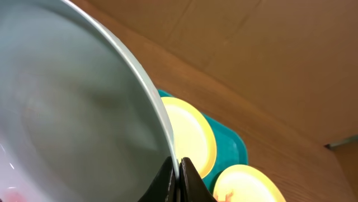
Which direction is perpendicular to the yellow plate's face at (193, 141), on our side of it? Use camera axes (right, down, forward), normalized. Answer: (0.51, -0.54, -0.67)
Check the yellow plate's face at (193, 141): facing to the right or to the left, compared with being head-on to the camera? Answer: Right.
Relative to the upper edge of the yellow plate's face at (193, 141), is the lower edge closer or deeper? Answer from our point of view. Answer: Closer.
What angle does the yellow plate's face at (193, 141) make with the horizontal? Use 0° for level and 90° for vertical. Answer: 1°.
